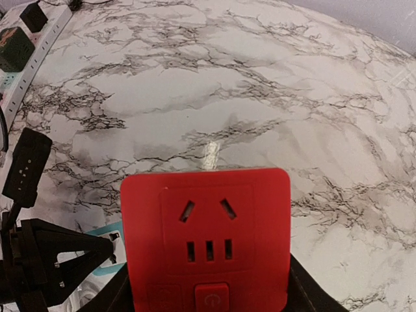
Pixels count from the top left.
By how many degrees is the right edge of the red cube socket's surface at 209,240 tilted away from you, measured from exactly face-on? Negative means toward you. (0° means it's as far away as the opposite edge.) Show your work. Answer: Normal (right, down, forward): x=0.06, y=-0.07, z=-1.00
Result: 4
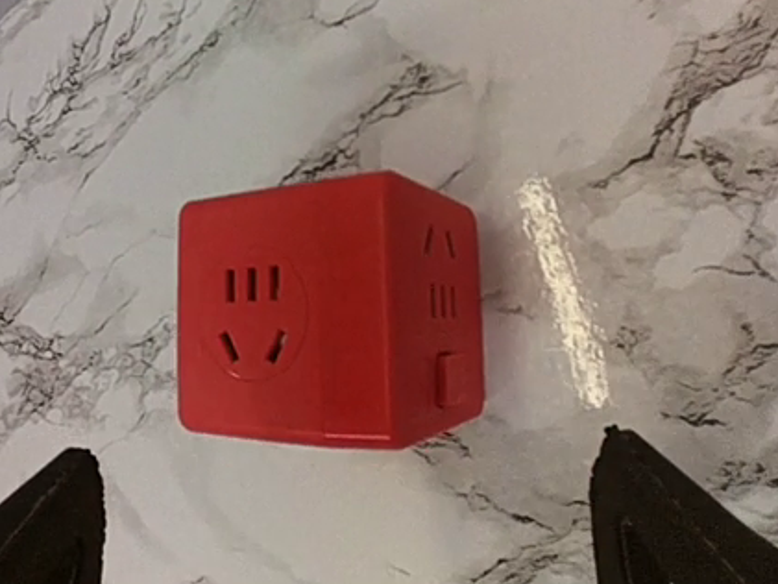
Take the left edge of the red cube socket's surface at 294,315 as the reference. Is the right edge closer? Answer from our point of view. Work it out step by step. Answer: Normal (right, down, forward): x=-0.42, y=-0.04, z=-0.90
Result: Yes
